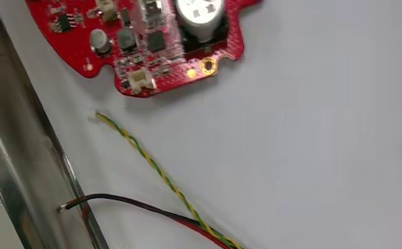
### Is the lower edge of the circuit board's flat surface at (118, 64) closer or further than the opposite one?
closer

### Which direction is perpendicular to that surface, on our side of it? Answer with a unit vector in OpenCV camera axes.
(-0.05, -0.09, -0.99)

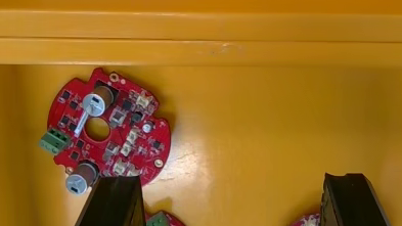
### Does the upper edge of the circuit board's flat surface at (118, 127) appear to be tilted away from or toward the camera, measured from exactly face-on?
toward

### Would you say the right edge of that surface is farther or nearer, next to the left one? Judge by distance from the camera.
nearer

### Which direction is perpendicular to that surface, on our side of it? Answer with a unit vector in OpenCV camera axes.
(-0.19, 0.44, -0.88)

